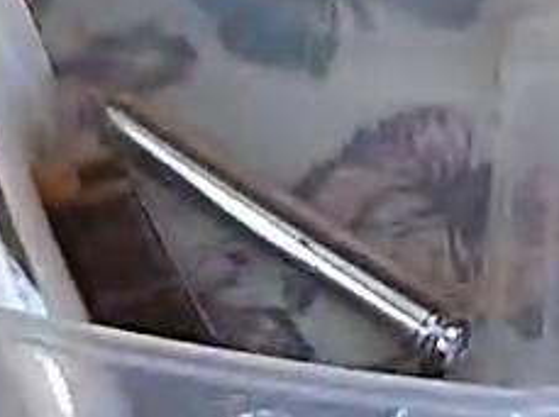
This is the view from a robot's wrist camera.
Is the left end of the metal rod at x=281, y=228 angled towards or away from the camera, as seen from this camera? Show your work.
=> Ends: left x=96, y=101; right x=469, y=348
Axis, right to left (right, down, forward): (-0.80, -0.56, 0.19)
Result: Away from the camera
